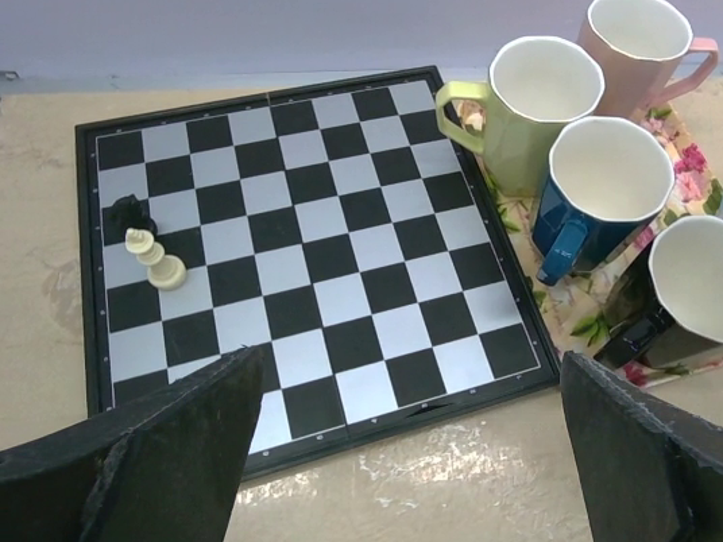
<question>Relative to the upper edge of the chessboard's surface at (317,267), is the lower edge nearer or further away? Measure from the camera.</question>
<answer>nearer</answer>
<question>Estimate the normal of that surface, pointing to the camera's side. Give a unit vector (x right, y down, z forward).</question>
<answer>[-0.04, -0.43, -0.90]</answer>
